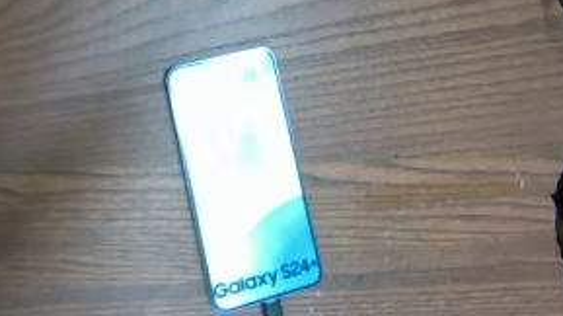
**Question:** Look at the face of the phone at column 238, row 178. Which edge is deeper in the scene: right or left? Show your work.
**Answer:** Normal (right, down, forward): x=0.28, y=0.10, z=-0.95
Result: The right edge

